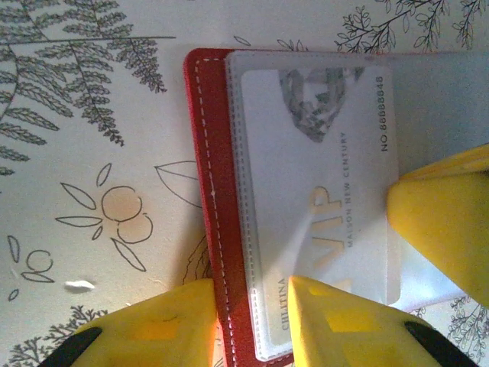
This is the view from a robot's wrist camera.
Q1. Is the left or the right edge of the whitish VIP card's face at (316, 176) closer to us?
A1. Left.

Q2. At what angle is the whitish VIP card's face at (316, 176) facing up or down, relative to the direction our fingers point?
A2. Up by 20°.

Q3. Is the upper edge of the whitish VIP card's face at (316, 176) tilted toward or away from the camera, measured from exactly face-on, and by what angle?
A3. Toward by 5°.

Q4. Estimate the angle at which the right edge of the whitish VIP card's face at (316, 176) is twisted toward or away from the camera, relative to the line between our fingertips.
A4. Away by 21°.

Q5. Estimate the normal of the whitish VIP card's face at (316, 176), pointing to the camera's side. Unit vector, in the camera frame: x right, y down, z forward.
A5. x=0.34, y=0.09, z=-0.94

